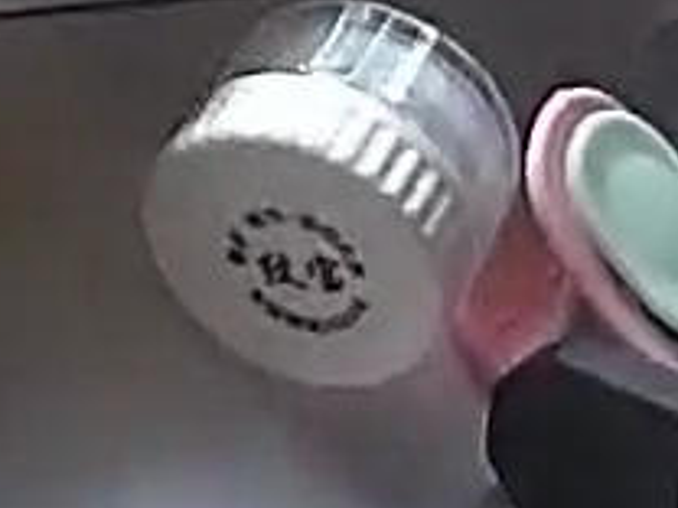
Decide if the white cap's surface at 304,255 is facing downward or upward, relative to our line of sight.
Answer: Down.
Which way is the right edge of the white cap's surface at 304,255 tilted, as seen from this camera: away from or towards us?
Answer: Towards.
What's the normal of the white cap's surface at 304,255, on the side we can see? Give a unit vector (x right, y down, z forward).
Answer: (-0.40, 0.62, -0.67)
